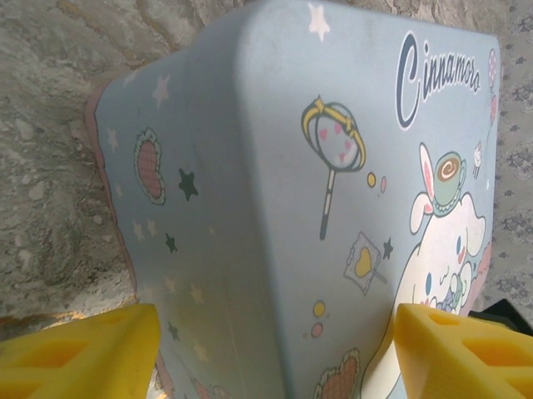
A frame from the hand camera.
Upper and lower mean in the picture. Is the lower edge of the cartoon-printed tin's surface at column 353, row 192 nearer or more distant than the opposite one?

More distant

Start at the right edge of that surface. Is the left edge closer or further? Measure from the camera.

Closer

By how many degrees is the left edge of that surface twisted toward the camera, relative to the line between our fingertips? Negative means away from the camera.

46

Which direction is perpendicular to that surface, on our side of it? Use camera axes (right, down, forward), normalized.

x=0.70, y=0.09, z=-0.71

